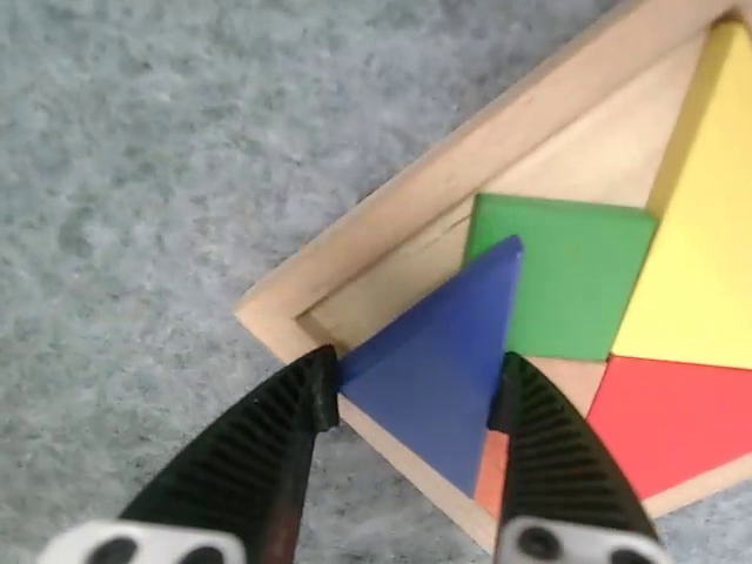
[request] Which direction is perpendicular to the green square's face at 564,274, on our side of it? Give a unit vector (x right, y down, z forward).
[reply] x=0.04, y=0.54, z=-0.84
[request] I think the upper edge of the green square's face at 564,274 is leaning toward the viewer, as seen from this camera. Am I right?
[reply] yes
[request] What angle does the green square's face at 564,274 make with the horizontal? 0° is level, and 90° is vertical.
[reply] 3 degrees
